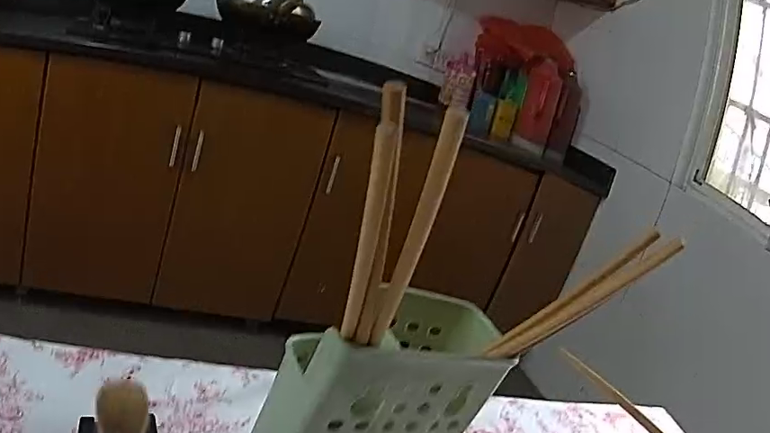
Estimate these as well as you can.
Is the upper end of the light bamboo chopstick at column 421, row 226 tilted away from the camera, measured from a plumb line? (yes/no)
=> no
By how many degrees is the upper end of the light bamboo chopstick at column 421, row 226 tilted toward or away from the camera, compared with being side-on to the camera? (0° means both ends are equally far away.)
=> 43 deg toward
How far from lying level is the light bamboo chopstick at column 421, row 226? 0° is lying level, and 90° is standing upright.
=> 64 deg
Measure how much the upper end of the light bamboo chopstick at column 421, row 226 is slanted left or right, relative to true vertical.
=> 2 deg left
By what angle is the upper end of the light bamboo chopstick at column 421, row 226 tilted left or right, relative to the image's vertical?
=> 20 deg right
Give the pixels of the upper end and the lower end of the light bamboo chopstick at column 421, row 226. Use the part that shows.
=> column 460, row 105 and column 372, row 345
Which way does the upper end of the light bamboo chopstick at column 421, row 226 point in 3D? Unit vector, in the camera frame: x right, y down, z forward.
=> [0.24, -0.72, -0.65]
